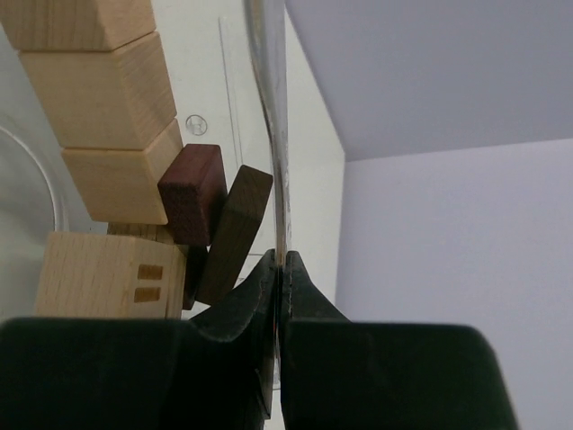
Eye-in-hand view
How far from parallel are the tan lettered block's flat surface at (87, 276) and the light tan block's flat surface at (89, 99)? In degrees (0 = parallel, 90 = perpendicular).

48°.

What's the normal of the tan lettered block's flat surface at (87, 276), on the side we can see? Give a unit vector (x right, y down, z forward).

x=-0.03, y=-0.15, z=-0.99

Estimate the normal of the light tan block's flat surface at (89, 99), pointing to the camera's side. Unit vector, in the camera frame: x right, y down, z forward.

x=-0.01, y=0.64, z=-0.77

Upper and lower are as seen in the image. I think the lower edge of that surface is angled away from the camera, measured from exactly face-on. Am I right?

Yes.

